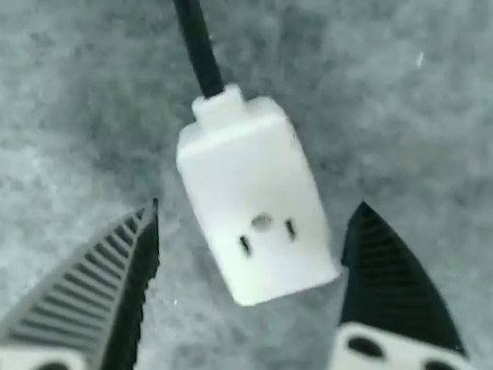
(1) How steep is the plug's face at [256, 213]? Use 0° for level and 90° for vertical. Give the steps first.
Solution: Normal (right, down, forward): x=0.09, y=0.40, z=-0.91
Up: x=0.10, y=0.43, z=-0.90
Result: 2 degrees
